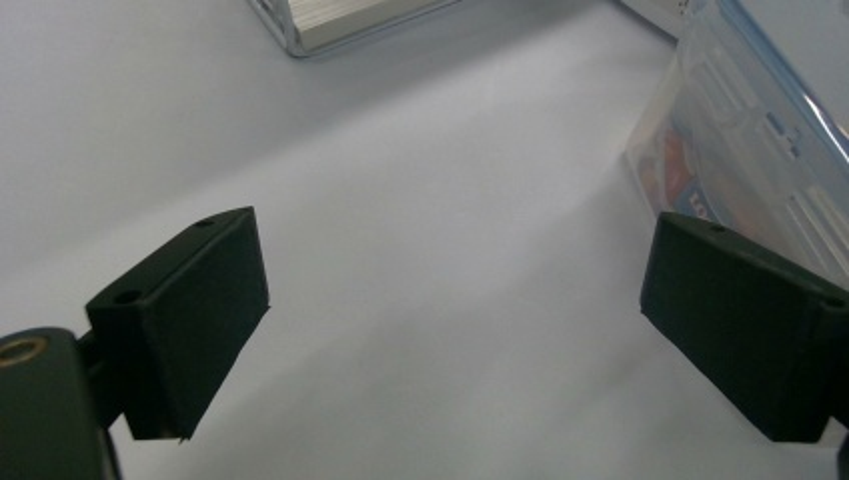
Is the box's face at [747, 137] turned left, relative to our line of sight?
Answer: Yes
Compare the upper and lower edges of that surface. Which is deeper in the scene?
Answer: The lower edge
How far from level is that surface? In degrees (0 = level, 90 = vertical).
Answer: 83 deg
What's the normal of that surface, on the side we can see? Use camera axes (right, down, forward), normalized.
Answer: [-0.97, 0.23, -0.01]
